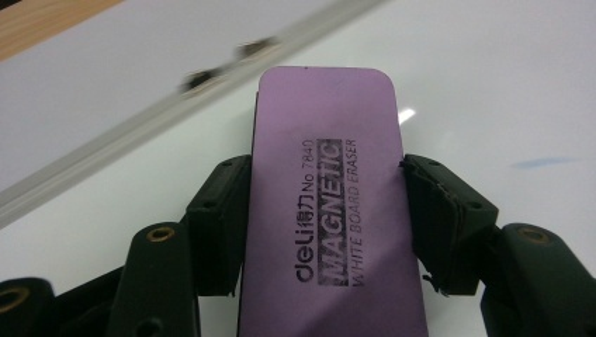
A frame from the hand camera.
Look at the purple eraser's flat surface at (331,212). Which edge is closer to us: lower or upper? lower
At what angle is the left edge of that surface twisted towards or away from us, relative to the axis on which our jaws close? towards by 2°
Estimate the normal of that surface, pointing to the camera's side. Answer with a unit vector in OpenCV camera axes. (0.03, -0.41, -0.91)
